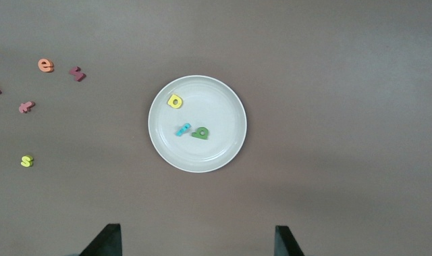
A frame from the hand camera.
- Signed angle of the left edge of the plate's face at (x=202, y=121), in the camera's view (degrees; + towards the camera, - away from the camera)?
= -6
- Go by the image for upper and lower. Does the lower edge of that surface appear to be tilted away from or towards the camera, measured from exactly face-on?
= away
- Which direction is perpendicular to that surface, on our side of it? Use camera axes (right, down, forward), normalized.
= [-0.05, 0.20, -0.98]
